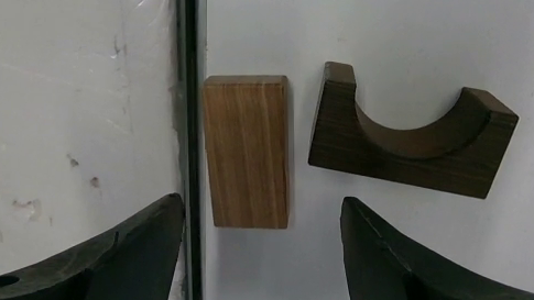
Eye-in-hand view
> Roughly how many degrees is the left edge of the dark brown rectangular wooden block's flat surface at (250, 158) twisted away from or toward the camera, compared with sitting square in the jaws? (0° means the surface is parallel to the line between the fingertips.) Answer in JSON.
{"direction": "away", "degrees": 5}
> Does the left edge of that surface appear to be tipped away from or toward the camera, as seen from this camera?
away
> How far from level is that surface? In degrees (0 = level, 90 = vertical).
1°
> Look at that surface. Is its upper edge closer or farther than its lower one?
closer
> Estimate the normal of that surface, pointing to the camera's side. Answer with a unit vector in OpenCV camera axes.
x=-0.11, y=0.38, z=-0.92
